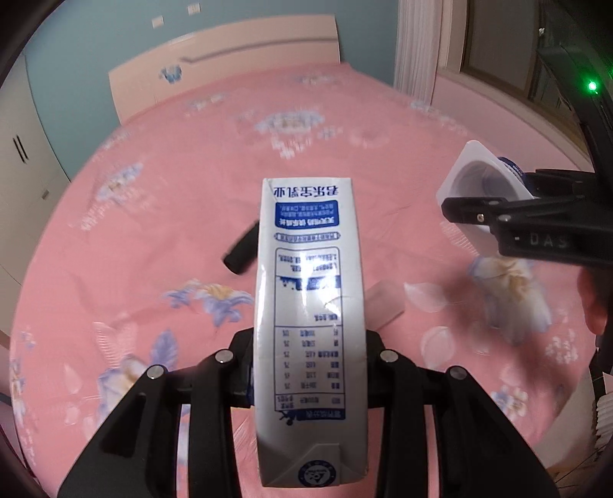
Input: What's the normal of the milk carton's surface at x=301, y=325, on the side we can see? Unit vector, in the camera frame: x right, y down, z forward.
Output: [0.01, -0.37, -0.93]
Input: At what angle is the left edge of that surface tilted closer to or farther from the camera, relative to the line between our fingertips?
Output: 0 degrees
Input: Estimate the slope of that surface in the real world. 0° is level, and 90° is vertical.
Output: 16 degrees
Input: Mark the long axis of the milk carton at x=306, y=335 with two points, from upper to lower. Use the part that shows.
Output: x=306, y=177 and x=307, y=489
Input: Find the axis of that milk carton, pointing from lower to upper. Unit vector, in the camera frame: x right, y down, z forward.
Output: [0.00, -0.93, 0.38]
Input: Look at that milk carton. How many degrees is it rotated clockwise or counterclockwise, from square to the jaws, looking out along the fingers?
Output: 0 degrees
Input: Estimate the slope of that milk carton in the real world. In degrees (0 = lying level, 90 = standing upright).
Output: 15 degrees
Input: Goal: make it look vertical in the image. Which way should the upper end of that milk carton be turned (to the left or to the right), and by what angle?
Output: 0 degrees
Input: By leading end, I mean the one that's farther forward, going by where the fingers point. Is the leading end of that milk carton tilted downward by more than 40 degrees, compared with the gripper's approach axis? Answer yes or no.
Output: no
